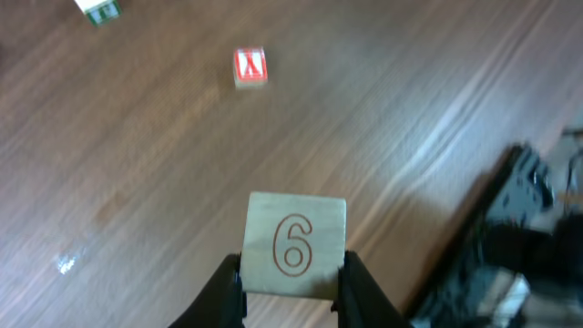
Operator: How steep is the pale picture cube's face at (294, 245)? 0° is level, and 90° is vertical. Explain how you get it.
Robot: Normal (right, down, forward): [0.09, -0.19, -0.98]
Up: [0.25, 0.01, -0.97]
Result: 15 deg.
